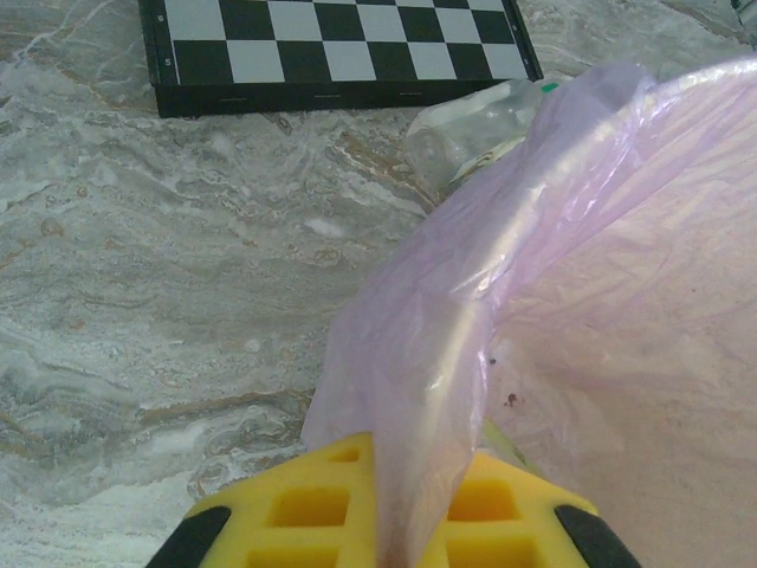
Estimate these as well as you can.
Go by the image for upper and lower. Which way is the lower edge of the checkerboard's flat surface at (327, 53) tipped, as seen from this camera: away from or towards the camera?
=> Towards
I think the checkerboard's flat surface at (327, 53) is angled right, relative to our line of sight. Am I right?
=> Yes
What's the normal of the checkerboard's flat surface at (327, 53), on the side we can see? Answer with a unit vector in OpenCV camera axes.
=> x=0.28, y=-0.25, z=-0.93
